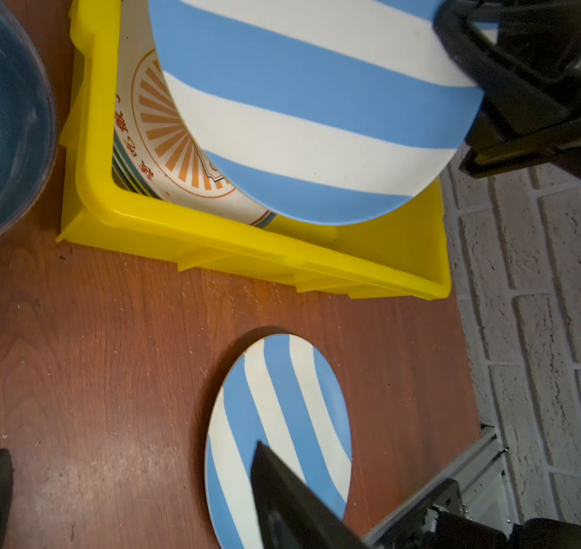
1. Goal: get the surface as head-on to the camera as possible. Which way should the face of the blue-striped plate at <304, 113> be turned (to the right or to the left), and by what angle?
turn it to the left by 42°
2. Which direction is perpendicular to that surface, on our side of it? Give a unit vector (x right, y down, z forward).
x=0.65, y=0.07, z=-0.76
